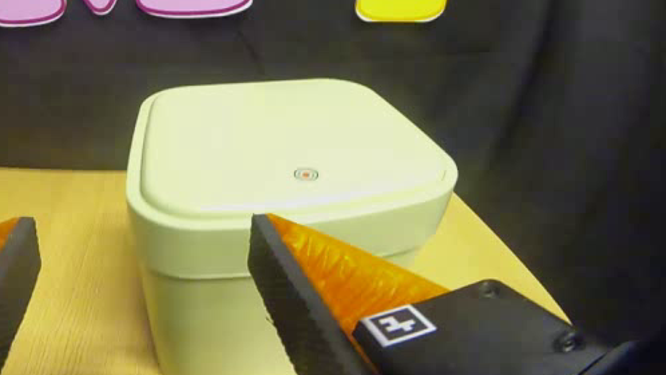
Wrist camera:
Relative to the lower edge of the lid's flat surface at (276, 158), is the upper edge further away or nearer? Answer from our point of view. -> further away
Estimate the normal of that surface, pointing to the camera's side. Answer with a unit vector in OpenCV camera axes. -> (0.13, -0.79, -0.60)
